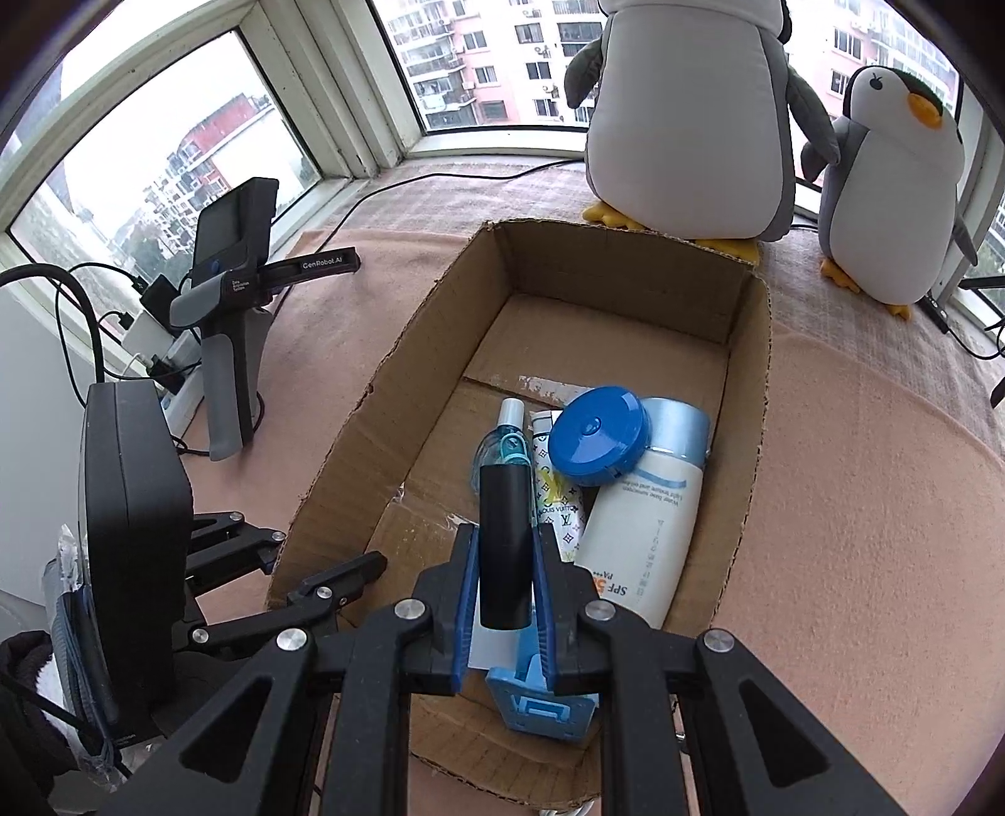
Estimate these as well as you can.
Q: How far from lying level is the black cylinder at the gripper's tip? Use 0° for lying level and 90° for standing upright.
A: 17°
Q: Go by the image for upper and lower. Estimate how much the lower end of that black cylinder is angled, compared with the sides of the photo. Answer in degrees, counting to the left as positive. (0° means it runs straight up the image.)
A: 0
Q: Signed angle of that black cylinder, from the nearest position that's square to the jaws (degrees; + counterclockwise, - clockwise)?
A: 0
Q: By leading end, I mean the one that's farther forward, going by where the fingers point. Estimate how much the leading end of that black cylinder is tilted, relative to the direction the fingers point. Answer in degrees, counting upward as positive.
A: 67
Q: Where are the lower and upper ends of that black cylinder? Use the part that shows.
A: 505,629 and 504,464
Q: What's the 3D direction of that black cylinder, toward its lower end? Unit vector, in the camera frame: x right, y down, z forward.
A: [0.00, 0.98, -0.21]
